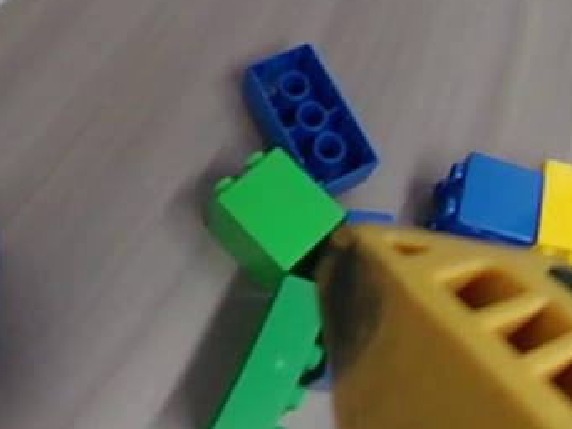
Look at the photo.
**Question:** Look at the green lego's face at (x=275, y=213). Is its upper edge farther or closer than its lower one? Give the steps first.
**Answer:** Normal (right, down, forward): (0.17, -0.33, -0.93)
Result: Farther

